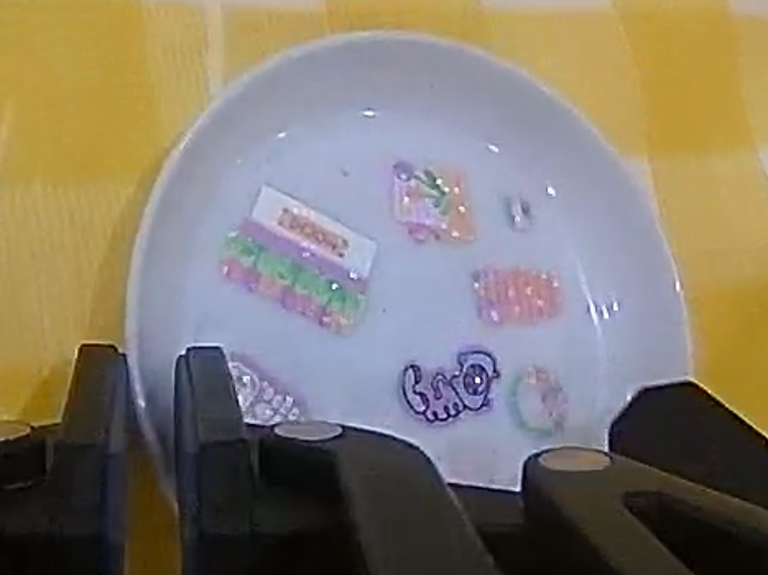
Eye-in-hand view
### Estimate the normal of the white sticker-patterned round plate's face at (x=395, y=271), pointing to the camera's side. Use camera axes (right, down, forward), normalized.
[0.44, -0.20, -0.88]

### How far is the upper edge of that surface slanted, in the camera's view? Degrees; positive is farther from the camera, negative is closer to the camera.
14

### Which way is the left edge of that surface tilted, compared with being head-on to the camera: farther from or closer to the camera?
closer

